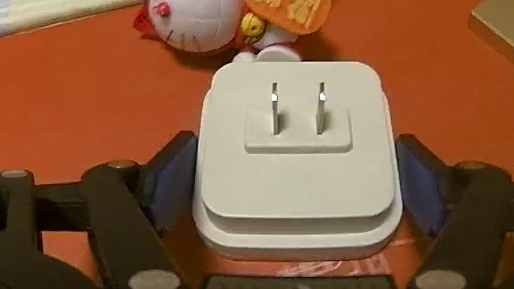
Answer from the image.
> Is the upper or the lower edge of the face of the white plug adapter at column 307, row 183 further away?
The upper edge.
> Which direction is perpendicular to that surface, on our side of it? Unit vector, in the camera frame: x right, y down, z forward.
x=-0.05, y=-0.53, z=-0.85
